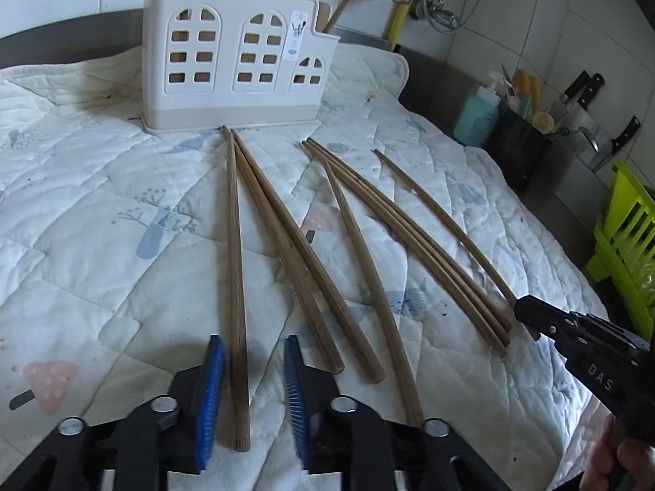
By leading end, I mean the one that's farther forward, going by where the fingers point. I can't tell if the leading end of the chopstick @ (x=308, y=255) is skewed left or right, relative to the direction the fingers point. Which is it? left
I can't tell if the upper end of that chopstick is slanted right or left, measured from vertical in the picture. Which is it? left
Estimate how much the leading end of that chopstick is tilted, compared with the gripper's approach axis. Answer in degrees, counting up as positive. 38
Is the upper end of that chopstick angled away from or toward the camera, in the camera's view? away from the camera
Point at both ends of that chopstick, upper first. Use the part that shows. (x=231, y=132) and (x=379, y=381)
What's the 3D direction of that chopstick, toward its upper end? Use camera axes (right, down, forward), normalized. (-0.47, -0.72, 0.51)
